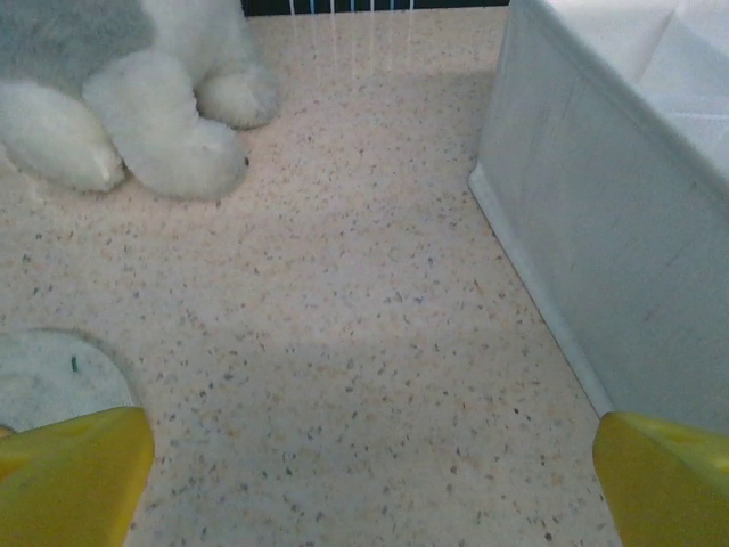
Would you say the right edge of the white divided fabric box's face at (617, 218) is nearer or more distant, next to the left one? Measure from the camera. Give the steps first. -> Normal (right, down, forward): (-0.98, 0.20, -0.09)
Result: nearer
